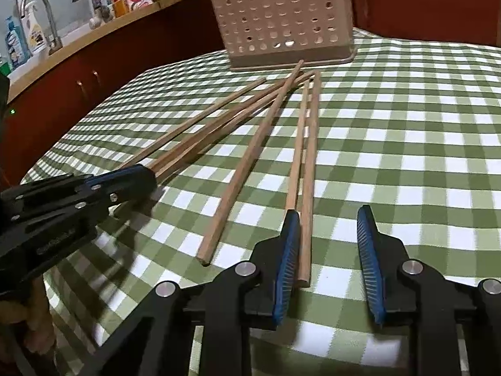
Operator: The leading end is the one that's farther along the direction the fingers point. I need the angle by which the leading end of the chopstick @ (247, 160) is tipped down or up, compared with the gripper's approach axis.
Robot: 26° up
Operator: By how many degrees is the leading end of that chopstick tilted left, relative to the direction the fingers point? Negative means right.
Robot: -8
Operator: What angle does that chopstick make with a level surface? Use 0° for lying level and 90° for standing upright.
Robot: 1°
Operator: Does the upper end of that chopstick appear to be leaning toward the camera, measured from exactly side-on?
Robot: no
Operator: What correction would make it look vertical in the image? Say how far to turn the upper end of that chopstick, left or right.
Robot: turn it 26° left
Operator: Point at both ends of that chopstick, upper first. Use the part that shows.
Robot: (302, 59) and (201, 263)
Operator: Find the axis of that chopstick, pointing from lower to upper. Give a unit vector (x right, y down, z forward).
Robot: (0.32, -0.73, 0.60)
